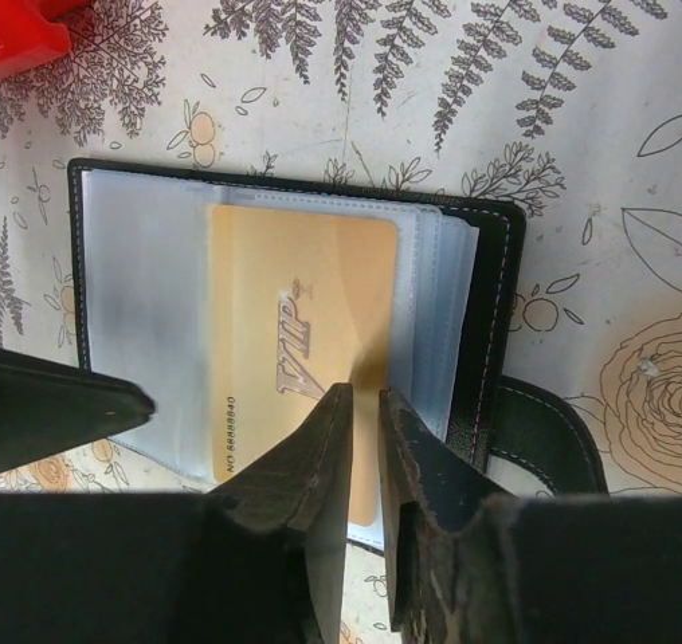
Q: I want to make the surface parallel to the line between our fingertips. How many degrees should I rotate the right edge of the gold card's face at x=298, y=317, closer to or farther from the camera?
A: turn it 27° farther from the camera
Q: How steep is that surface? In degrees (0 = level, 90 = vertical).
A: 2°
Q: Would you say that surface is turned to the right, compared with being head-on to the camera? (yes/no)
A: no
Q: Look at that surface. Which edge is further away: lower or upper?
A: lower
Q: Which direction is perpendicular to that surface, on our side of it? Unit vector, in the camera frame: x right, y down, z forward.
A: [-0.50, 0.16, -0.85]
